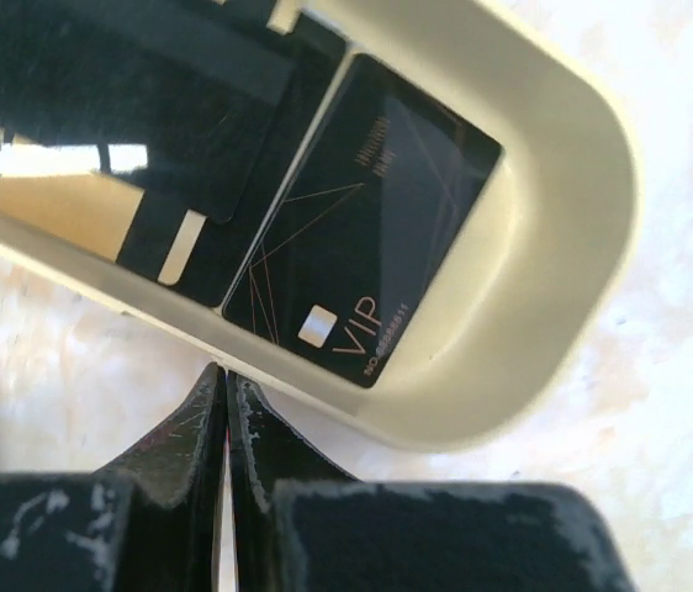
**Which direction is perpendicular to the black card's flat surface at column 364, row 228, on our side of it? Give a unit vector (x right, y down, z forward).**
(0.36, 0.15, -0.92)

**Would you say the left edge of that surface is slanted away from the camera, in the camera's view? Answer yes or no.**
No.

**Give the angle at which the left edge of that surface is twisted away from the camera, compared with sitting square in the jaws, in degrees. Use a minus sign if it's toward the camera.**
-10

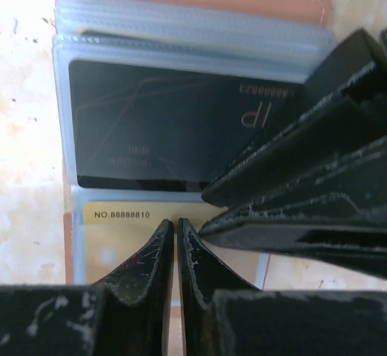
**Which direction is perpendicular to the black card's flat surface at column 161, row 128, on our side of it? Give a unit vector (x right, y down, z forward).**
(0.11, 0.59, -0.80)

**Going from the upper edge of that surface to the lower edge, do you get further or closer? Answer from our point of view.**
Further.

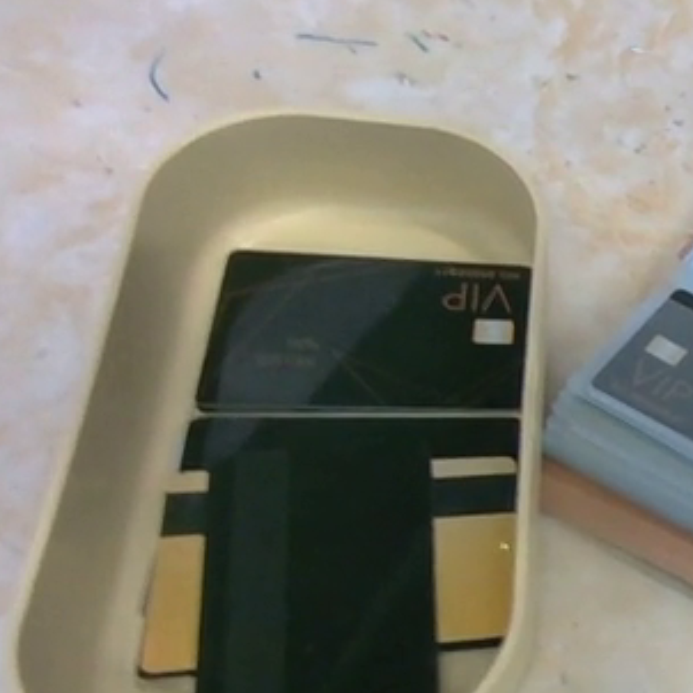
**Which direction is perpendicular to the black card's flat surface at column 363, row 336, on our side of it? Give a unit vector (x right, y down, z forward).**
(-0.18, -0.53, -0.83)

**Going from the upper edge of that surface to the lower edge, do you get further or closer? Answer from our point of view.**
Closer.

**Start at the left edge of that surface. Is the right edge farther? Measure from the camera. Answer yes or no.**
No.

